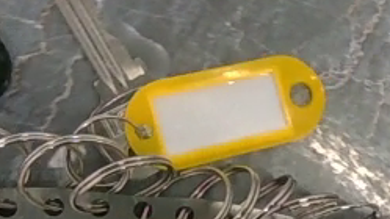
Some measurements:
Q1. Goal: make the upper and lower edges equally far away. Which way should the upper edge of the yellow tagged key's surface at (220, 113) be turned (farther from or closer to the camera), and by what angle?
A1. Turn it closer to the camera by 5 deg.

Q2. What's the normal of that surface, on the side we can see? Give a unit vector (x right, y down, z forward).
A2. (0.03, -0.09, -1.00)

